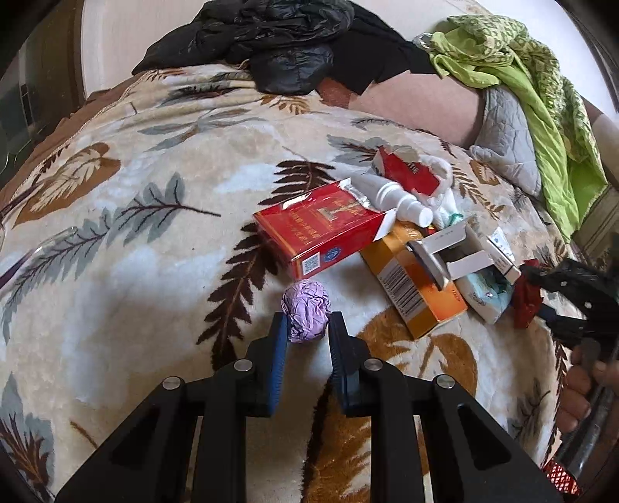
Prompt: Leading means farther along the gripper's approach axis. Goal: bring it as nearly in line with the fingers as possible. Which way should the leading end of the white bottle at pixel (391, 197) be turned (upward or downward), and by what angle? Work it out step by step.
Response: Ends: left (349, 174); right (431, 223)
Axis, right to left (right, down, forward): [-0.48, -0.55, 0.68]
Fingers: [-0.01, -0.24, 0.97]
Result: turn it down by 24 degrees

